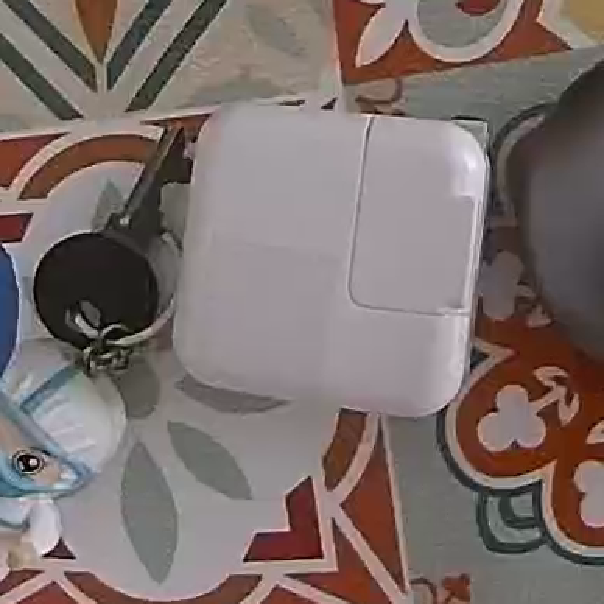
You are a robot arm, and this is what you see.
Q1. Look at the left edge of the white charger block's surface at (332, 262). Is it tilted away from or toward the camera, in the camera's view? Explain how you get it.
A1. Normal (right, down, forward): (-0.21, 0.05, -0.98)
Result: away from the camera

